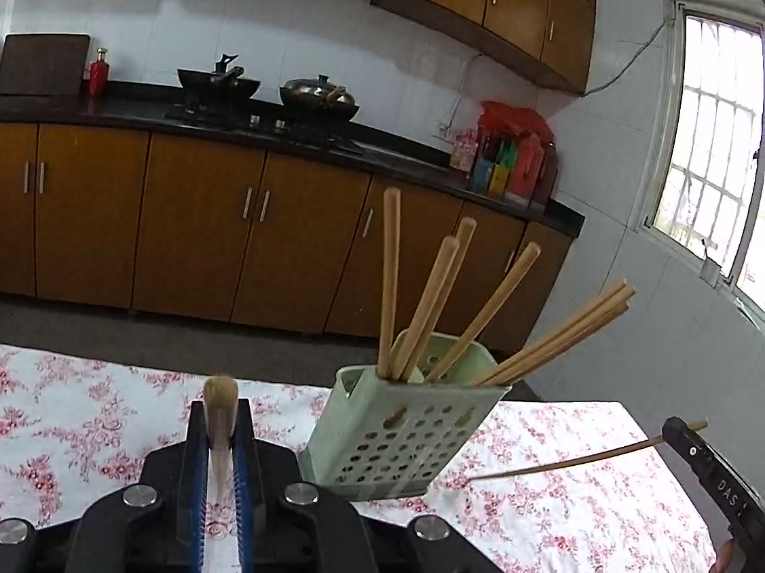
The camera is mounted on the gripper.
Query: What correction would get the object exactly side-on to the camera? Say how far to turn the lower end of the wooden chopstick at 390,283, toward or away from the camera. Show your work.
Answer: Ends: lower 382,378; upper 392,187
Axis, upper to lower (right, down, forward): (-0.04, 0.81, 0.58)
Result: Turn it toward the camera by 37 deg
